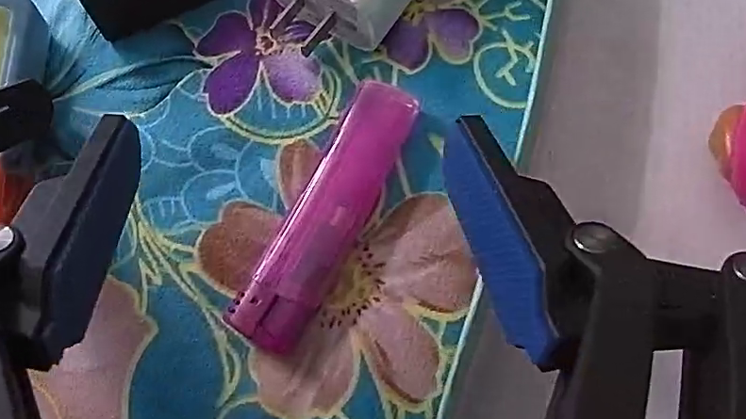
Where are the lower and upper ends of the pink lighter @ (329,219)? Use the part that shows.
(252,344) and (400,89)
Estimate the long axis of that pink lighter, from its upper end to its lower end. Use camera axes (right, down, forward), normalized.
(-0.45, 0.86, -0.25)
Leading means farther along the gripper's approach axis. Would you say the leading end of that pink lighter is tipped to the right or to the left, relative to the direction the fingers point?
right
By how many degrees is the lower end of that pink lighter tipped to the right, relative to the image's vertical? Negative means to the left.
-30
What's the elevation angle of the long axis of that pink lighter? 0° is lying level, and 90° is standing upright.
4 degrees
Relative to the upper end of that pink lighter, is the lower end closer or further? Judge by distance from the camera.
closer
